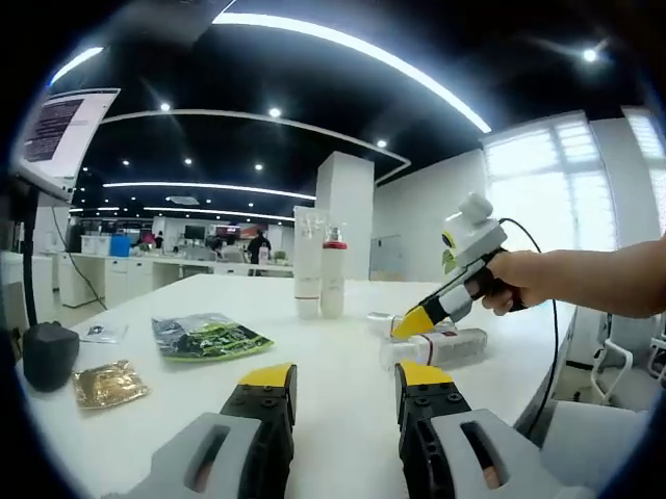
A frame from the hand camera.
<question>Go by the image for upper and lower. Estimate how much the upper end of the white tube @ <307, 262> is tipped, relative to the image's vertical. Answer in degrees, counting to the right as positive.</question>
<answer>3</answer>
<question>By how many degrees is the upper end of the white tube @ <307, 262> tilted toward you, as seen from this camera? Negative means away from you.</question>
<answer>-2</answer>
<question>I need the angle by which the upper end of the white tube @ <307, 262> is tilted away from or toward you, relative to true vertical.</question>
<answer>Away from me by 3°</answer>
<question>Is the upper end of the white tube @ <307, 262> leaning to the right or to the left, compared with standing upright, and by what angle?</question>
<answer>To the left by 1°</answer>
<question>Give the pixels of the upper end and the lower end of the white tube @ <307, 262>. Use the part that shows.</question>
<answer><311, 207> and <306, 318></answer>
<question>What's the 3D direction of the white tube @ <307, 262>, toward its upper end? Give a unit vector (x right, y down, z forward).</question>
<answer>(0.05, -0.99, 0.10)</answer>
